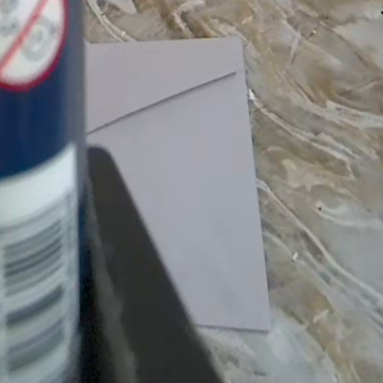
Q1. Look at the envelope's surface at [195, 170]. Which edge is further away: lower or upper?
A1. upper

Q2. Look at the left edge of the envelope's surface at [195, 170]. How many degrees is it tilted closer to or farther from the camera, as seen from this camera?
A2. farther by 6°

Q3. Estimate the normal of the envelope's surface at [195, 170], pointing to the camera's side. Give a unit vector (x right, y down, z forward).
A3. [-0.11, -0.30, -0.95]

